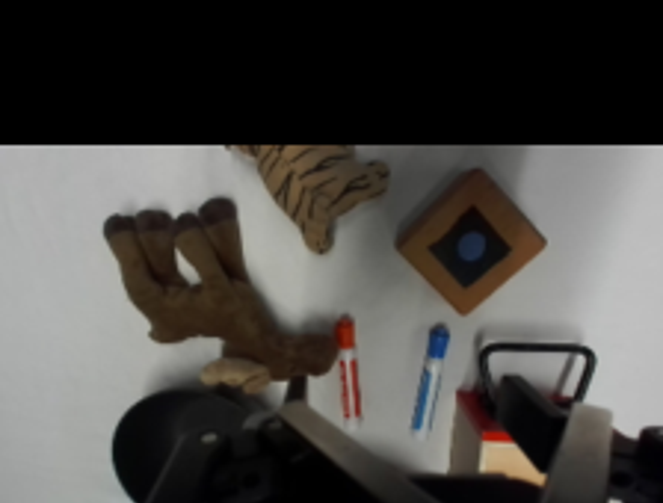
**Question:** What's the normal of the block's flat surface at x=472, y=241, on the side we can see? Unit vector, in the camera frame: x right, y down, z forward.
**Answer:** x=-0.08, y=0.12, z=-0.99

